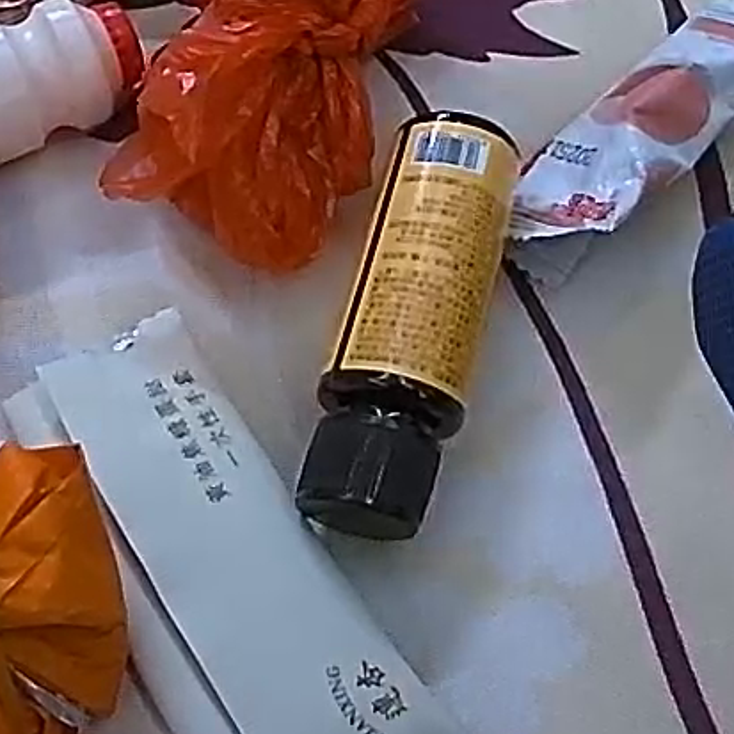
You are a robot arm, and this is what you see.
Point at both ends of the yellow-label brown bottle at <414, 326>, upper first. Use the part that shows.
<471, 115> and <349, 534>
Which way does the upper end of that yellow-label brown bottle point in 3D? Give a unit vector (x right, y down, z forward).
[0.27, -0.90, 0.33]
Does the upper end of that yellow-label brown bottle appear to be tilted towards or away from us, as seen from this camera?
Away
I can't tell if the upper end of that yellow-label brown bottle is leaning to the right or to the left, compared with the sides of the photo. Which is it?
Right
